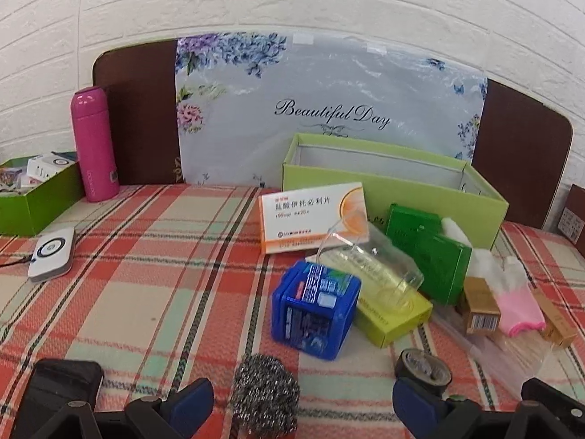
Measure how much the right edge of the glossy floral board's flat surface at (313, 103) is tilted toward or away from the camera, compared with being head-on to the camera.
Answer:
0 degrees
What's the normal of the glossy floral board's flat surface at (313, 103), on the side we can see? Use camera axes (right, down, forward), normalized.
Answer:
[-0.05, 0.44, -0.90]
